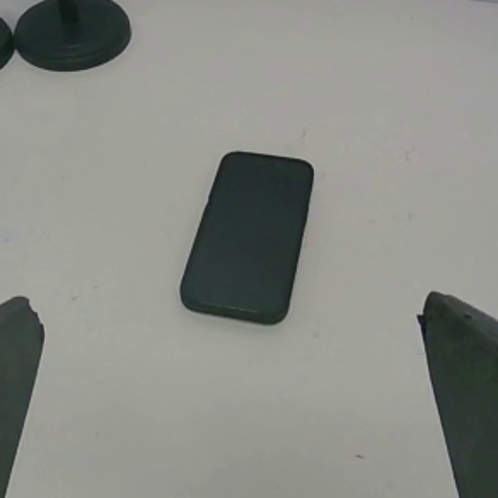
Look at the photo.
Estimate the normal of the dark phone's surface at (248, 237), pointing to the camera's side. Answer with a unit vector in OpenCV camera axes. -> x=-0.01, y=-0.61, z=-0.79
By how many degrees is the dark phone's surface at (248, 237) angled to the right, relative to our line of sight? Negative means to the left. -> -1
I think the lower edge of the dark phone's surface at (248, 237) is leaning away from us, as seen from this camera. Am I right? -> no
